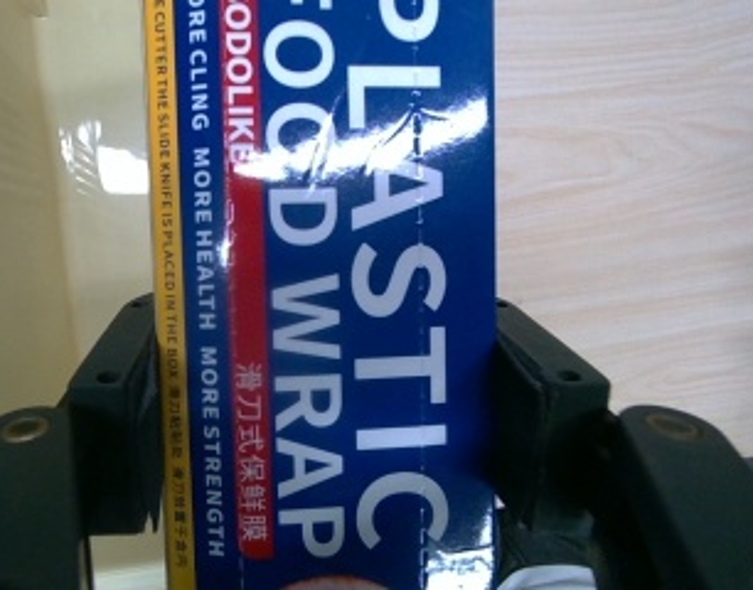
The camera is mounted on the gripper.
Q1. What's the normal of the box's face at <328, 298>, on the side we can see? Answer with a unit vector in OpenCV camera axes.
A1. (0.26, 0.06, -0.96)

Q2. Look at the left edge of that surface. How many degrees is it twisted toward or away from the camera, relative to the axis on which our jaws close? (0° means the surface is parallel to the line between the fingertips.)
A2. 3° toward.

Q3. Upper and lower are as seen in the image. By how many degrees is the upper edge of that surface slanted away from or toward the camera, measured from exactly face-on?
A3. 4° toward.

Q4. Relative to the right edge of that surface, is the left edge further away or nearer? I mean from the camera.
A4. Nearer.

